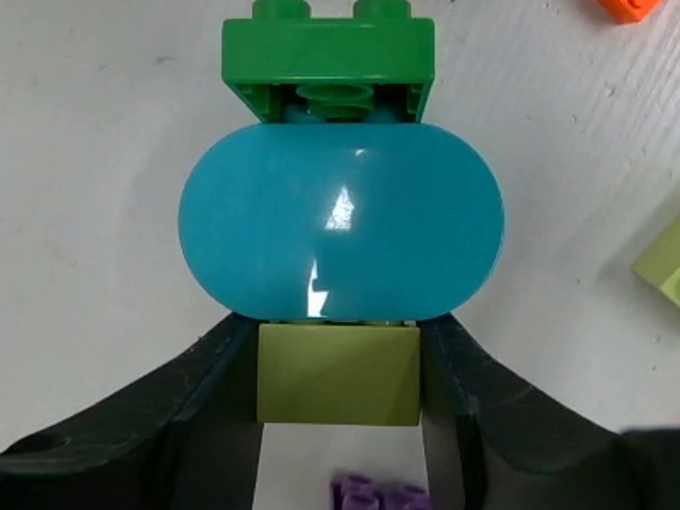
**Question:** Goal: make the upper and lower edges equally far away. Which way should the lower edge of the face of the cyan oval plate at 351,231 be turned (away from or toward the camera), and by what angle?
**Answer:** Turn it 7 degrees toward the camera

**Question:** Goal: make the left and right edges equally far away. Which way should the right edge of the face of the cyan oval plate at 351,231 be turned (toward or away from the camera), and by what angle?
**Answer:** Turn it 4 degrees away from the camera

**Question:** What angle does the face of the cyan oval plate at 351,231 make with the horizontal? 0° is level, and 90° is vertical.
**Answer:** 6 degrees

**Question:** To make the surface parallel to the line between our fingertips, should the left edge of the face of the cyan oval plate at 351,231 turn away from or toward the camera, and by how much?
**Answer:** Turn it 2 degrees toward the camera

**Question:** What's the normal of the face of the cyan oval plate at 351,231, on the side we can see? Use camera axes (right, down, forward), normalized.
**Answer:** [-0.08, 0.16, -0.98]

